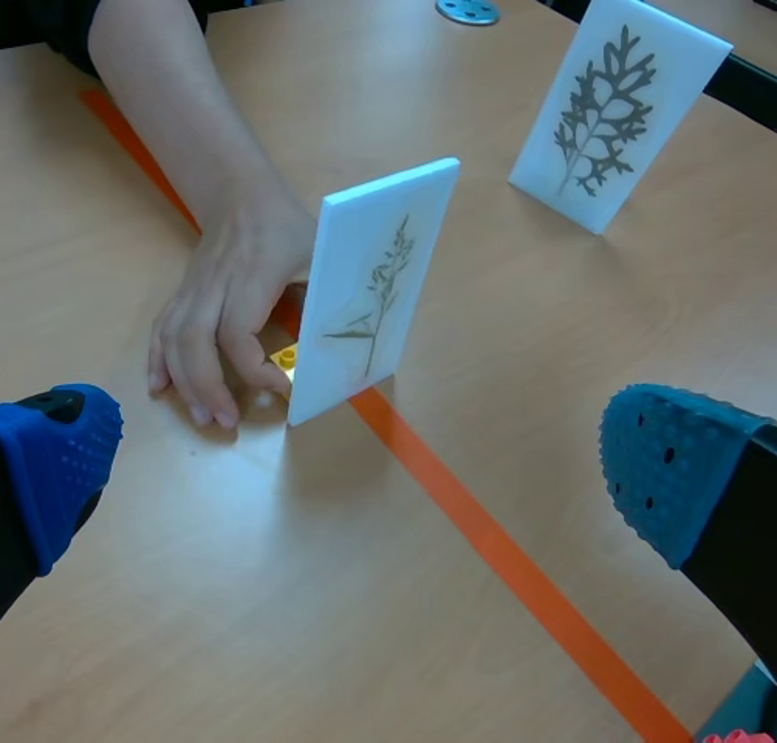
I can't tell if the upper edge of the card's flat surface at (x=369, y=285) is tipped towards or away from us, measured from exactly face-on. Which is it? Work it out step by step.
Normal (right, down, forward): (0.63, 0.65, -0.43)
Result: towards us
